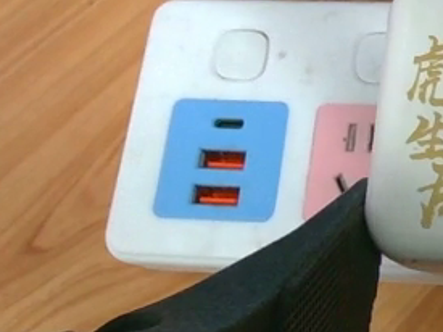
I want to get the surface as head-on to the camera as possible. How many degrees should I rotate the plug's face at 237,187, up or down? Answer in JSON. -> {"turn": "down", "degrees": 11}
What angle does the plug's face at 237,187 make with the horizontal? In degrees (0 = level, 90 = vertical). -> 2°
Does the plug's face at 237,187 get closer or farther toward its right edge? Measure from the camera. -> closer
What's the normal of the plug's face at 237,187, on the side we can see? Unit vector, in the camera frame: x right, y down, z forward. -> (-0.45, -0.20, -0.87)
